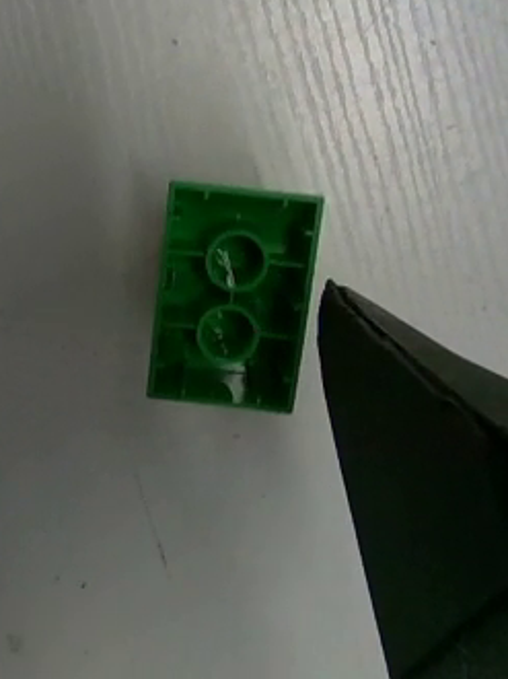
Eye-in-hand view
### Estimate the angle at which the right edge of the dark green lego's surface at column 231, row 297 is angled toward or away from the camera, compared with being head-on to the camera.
0°

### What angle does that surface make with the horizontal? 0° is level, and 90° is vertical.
4°

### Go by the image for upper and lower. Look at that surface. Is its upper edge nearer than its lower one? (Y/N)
Y

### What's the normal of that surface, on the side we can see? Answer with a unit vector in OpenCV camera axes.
[0.03, 0.29, -0.96]

